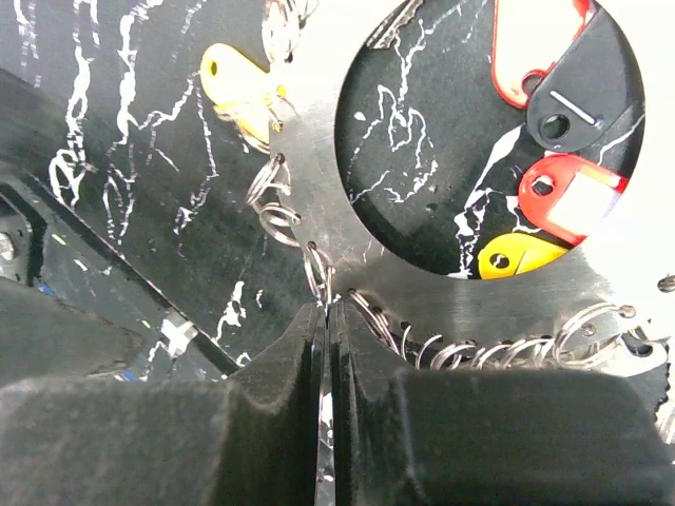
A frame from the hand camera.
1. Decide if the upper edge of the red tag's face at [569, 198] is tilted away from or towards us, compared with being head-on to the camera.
towards us
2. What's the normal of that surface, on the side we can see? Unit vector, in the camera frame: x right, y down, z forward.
x=-0.45, y=0.27, z=-0.85
